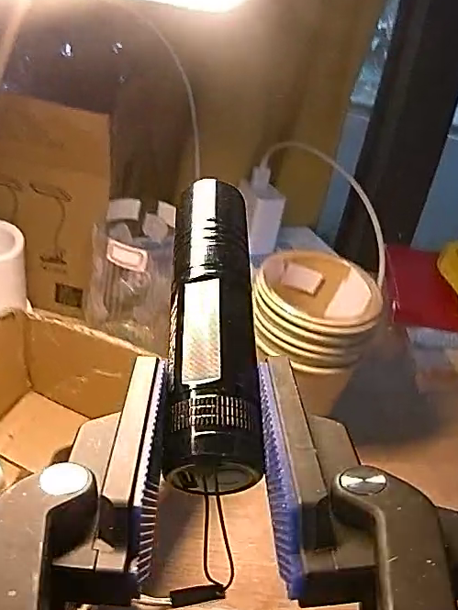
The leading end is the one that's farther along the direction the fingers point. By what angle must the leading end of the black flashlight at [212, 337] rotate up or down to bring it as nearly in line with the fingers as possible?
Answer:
Turn it 23 deg down
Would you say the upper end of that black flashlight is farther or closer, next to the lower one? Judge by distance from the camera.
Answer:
Farther
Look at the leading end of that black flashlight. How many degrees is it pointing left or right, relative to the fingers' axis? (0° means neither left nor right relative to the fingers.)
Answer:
0 deg
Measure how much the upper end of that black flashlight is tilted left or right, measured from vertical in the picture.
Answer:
1 deg left
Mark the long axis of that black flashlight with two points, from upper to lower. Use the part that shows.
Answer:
[210, 179] and [214, 494]
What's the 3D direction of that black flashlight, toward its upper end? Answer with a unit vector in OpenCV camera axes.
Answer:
x=-0.03, y=-0.73, z=0.69
